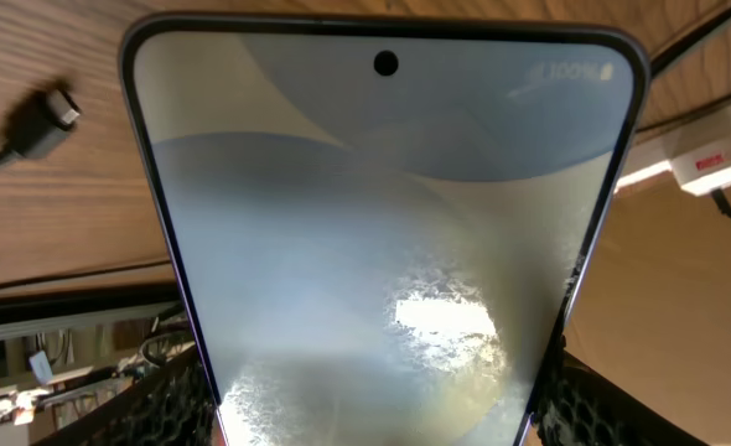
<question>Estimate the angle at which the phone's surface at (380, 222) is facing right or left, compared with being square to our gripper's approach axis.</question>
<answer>0°.</answer>
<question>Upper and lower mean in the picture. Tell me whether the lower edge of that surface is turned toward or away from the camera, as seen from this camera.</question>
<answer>Away from the camera.</answer>
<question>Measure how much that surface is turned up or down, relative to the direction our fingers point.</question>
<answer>2° down.</answer>
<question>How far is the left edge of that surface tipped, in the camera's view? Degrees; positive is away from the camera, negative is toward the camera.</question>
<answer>1</answer>
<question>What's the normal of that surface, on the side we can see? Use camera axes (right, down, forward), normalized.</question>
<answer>(-0.05, 0.47, -0.88)</answer>
